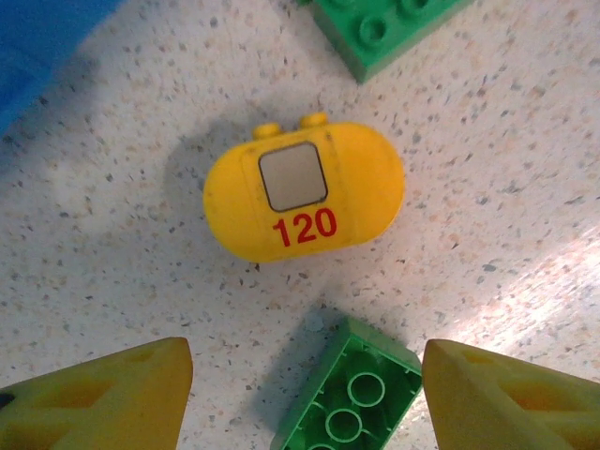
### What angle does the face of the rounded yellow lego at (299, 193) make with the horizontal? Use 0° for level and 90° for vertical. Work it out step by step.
Normal (right, down, forward): [-0.06, 0.12, -0.99]
Up: [-0.06, 0.10, -0.99]
Result: 1°

